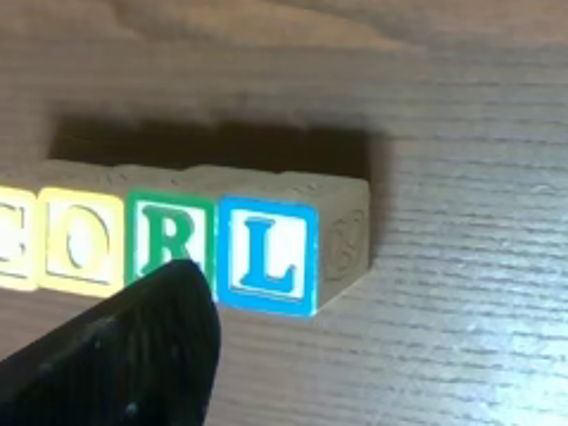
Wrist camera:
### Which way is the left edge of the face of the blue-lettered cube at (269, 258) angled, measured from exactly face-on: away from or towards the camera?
Away from the camera.

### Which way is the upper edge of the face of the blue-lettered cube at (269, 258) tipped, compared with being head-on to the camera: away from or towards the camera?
Towards the camera.

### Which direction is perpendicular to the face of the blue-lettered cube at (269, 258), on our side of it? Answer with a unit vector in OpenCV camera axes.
x=-0.53, y=0.23, z=-0.82

